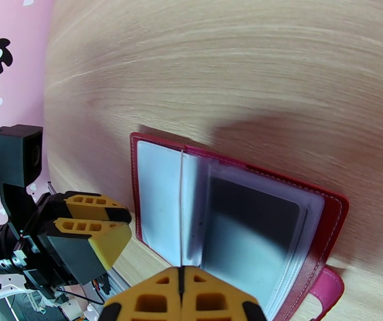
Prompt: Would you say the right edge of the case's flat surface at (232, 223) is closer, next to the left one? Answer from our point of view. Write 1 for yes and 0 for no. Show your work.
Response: Normal (right, down, forward): [-0.66, 0.16, -0.73]
Result: 1

